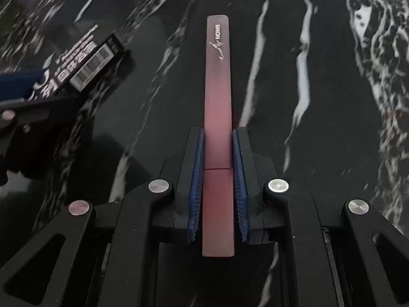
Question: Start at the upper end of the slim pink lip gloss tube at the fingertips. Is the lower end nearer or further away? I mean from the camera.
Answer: nearer

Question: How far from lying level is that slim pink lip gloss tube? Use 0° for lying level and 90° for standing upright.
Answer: 2 degrees

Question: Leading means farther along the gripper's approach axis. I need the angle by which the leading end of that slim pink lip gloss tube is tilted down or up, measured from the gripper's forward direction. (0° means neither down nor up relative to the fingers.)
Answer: 40 degrees up

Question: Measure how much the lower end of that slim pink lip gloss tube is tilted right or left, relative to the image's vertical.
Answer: 0 degrees

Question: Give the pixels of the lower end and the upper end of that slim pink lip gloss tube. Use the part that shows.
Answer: (218, 256) and (217, 15)

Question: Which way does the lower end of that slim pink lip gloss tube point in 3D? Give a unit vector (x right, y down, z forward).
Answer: x=-0.02, y=0.96, z=-0.27

